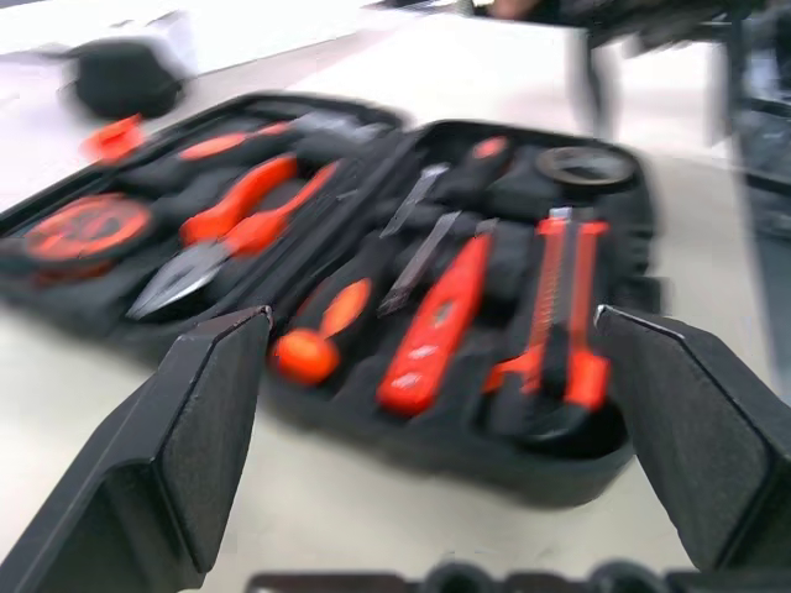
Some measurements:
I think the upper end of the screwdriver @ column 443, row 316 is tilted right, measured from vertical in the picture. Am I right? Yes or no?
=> Yes.
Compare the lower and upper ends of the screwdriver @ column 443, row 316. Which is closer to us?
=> Lower.
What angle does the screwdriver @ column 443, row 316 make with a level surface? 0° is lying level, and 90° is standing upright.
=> 0°.
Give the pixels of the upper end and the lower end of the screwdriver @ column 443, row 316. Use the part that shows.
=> column 493, row 218 and column 393, row 413
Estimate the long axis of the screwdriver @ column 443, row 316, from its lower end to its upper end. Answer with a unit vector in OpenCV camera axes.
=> [0.38, -0.58, 0.72]
